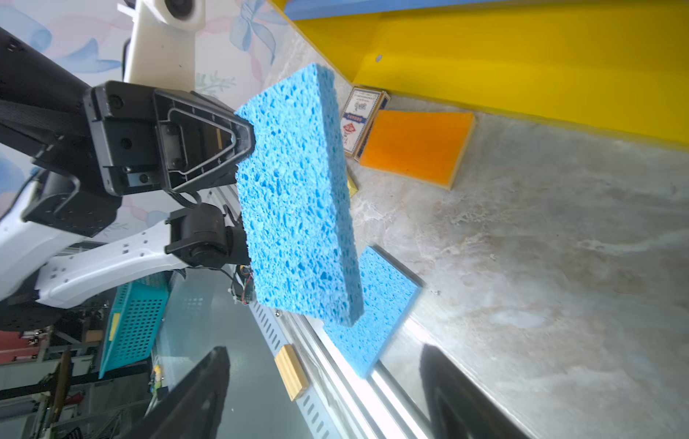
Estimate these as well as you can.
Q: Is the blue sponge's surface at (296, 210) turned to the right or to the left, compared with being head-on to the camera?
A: left
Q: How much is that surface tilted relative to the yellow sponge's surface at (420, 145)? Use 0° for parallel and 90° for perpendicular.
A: 21°
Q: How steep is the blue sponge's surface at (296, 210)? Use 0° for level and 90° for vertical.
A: 23°
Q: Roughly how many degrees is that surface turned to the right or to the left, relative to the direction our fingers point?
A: left by 36°
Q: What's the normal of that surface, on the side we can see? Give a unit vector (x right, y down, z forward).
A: (-0.51, 0.18, -0.84)
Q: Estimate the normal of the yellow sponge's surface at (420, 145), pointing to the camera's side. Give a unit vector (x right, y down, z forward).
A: (-0.61, -0.18, -0.77)
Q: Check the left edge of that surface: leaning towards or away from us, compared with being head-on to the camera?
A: away
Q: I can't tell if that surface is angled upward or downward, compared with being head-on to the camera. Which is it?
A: up
